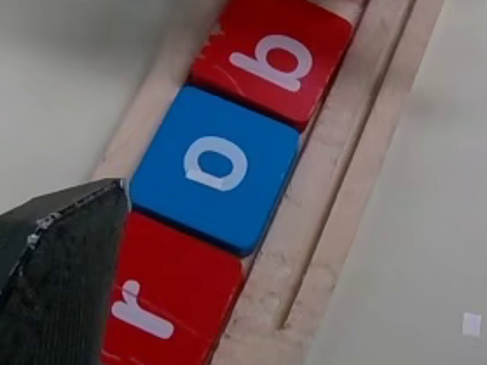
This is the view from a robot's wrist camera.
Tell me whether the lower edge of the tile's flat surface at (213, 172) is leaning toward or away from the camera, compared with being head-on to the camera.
toward the camera

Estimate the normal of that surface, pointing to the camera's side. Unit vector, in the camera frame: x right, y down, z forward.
(0.03, -0.33, -0.94)

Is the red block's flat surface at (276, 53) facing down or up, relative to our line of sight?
up

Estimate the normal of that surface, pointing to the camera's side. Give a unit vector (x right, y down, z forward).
(0.05, -0.31, -0.95)

